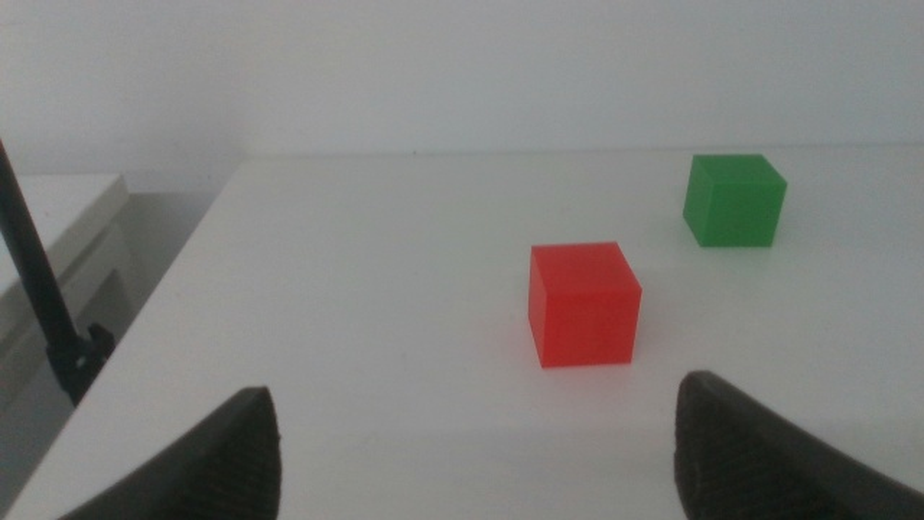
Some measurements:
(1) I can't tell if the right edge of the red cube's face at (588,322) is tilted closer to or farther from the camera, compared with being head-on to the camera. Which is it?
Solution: Farther from the camera.
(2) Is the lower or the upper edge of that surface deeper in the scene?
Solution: The lower edge.
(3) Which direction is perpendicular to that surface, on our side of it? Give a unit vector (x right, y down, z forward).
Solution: (0.07, 0.54, -0.84)
